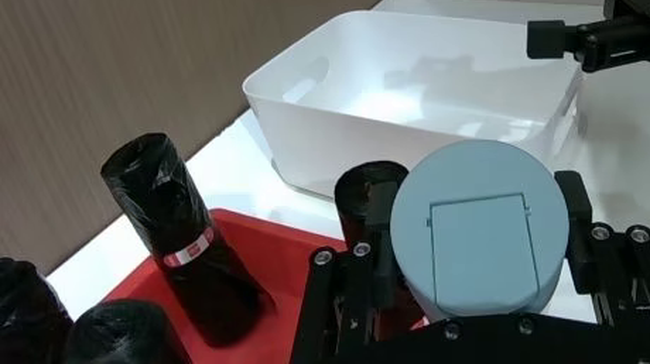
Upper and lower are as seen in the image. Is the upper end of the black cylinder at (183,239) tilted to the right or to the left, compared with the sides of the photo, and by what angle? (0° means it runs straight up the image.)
left by 32°
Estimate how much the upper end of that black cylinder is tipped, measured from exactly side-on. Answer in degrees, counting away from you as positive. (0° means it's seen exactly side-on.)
-33
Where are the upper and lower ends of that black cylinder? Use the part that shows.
(124,145) and (243,336)
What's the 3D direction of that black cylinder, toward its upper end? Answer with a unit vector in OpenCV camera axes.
[-0.37, -0.75, -0.55]
